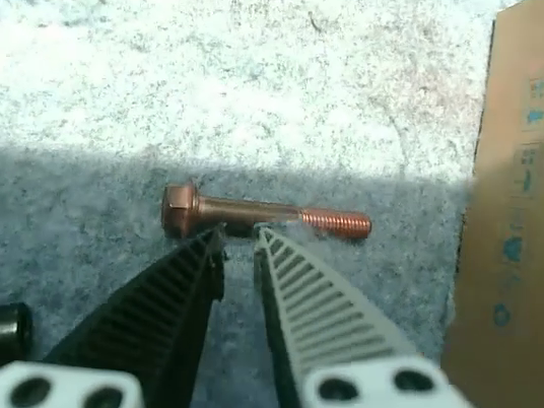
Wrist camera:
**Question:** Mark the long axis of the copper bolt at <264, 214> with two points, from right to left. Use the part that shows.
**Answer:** <371, 222> and <161, 206>

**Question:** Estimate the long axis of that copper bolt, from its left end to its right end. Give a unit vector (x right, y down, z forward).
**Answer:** (0.91, 0.07, 0.40)

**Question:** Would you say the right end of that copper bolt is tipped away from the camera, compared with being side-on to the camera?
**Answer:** yes

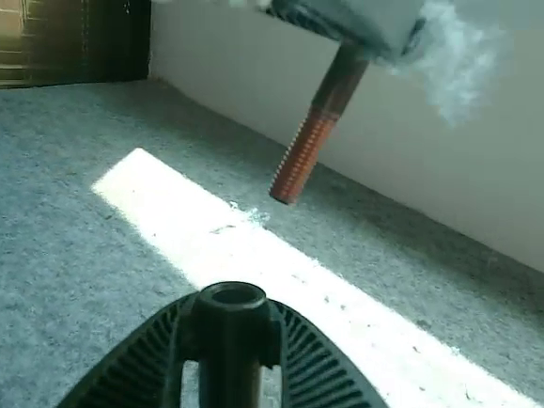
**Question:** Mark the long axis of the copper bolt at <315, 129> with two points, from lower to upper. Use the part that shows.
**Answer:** <278, 200> and <357, 49>

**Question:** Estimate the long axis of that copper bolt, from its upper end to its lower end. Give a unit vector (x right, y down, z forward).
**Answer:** (-0.46, 0.88, 0.09)

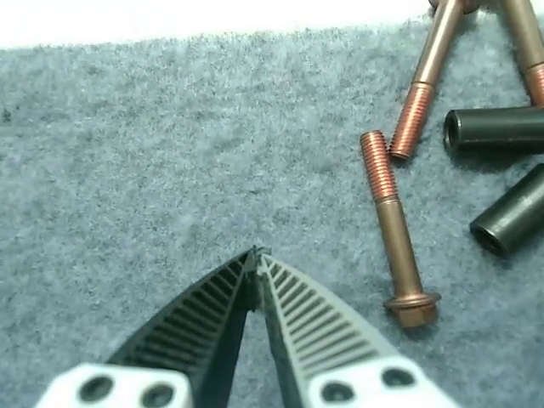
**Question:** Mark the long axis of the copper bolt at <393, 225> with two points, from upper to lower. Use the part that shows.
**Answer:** <371, 131> and <416, 326>

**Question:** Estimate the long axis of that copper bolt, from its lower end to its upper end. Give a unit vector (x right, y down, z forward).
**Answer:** (-0.16, -0.97, 0.20)

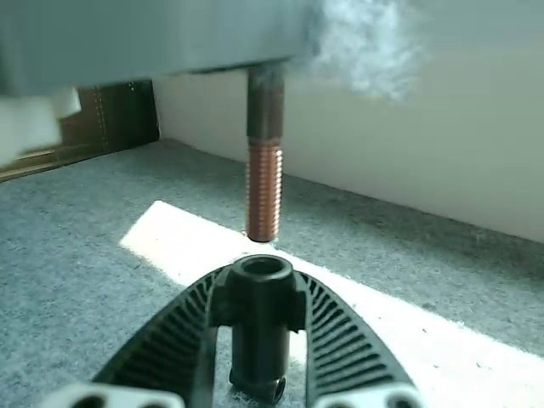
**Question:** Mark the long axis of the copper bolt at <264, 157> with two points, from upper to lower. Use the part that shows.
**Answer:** <268, 68> and <261, 241>

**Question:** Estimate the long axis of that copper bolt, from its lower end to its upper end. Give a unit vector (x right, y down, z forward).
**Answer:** (0.05, -0.93, -0.37)

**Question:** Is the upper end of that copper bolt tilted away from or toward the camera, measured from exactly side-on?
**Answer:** toward

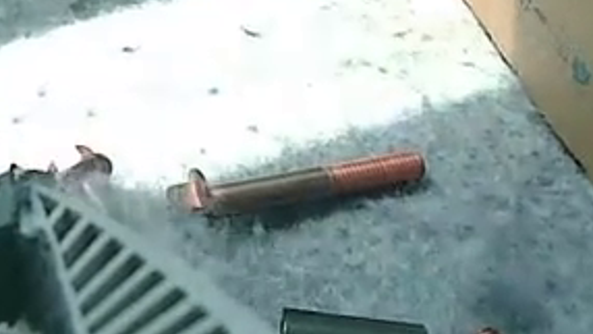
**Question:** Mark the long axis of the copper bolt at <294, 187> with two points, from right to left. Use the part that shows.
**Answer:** <426, 167> and <170, 205>

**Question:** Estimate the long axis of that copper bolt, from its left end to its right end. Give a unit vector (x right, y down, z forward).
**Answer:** (0.91, -0.15, 0.38)

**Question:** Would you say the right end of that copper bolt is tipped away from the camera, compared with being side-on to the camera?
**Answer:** yes

